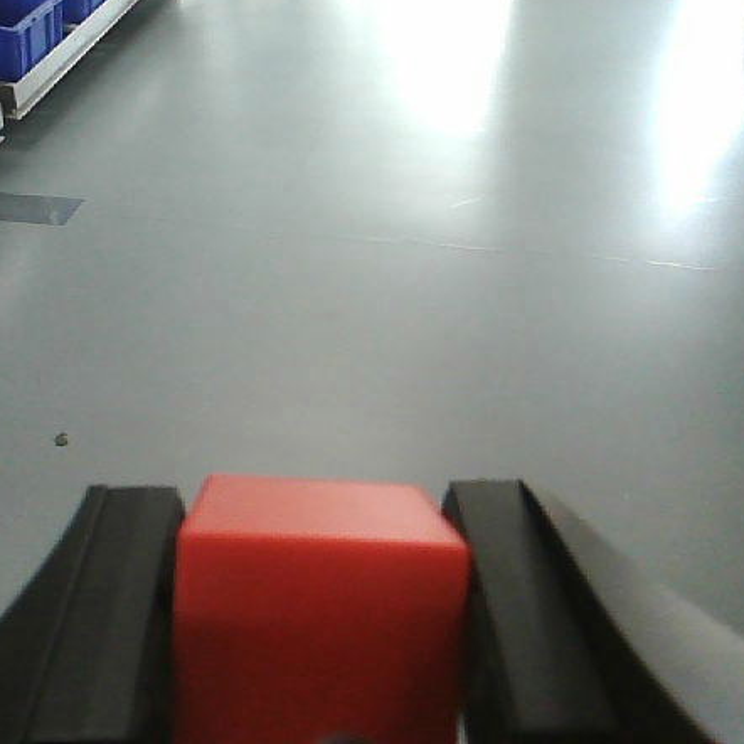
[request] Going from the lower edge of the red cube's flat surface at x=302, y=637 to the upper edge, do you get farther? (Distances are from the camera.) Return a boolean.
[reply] False
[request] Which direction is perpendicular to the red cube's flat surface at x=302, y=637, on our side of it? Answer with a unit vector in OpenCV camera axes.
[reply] x=0.10, y=0.30, z=-0.95
